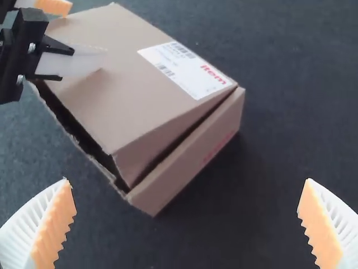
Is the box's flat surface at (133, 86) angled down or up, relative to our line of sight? up
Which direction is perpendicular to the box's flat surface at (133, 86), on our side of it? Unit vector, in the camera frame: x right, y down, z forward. (0.11, -0.63, -0.77)
